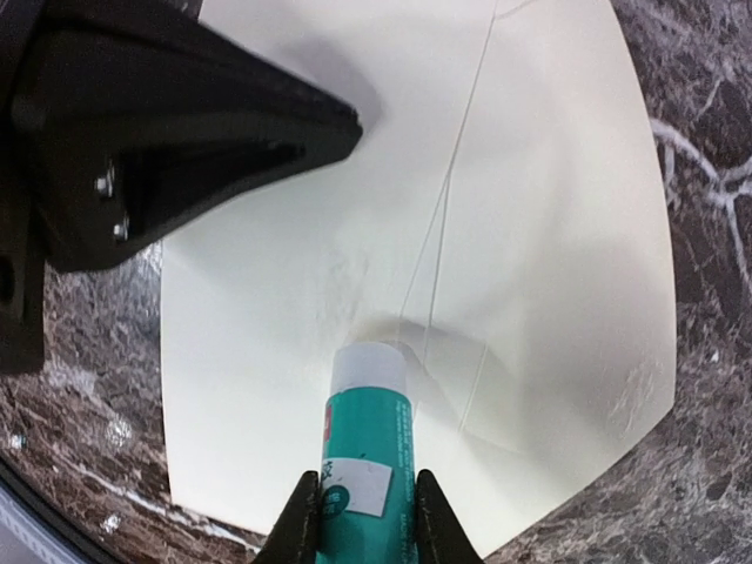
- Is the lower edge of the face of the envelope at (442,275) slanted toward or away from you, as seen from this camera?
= Away from me
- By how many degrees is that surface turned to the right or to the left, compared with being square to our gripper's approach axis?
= To the left by 7 deg
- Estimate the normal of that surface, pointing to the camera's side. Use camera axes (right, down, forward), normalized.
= (-0.10, 0.23, -0.97)
